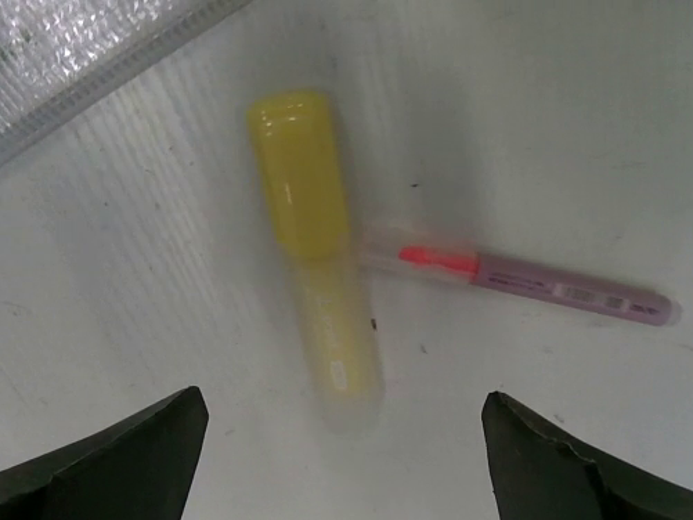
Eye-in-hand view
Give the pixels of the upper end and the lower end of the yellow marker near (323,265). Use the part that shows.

(287,93) and (357,424)

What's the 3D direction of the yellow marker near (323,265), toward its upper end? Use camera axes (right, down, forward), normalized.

[-0.16, -0.87, -0.48]

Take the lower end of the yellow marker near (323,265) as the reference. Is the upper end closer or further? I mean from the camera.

Closer

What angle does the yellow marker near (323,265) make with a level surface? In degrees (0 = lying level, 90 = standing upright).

6°

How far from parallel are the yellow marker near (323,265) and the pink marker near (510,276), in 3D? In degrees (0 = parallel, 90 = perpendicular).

68°

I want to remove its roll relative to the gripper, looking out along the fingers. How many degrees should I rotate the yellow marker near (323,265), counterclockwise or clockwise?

Turn it CW by 9°

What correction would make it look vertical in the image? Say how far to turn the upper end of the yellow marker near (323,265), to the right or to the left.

Turn it right by 12°

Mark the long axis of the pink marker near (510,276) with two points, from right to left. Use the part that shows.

(676,313) and (362,244)

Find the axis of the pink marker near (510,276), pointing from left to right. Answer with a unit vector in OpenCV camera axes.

[0.97, 0.20, 0.11]

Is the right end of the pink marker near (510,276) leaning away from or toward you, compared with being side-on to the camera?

Away

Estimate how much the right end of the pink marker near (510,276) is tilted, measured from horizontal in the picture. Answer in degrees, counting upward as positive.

-12

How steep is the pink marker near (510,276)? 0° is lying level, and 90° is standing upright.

2°

